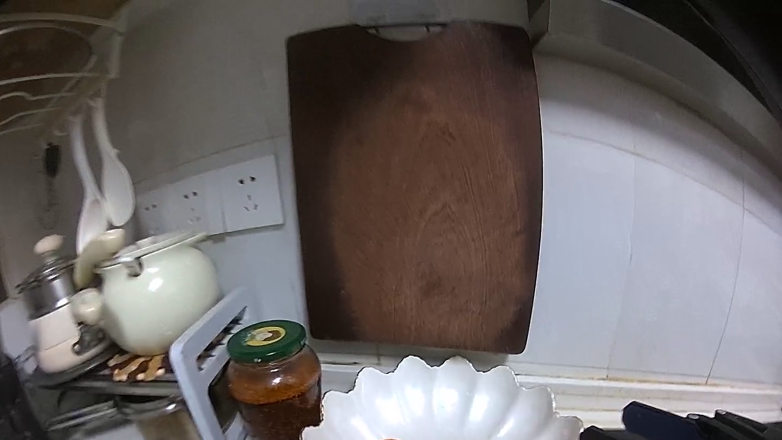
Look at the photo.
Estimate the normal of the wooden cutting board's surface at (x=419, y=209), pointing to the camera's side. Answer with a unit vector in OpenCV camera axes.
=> [-0.13, 0.10, -0.99]
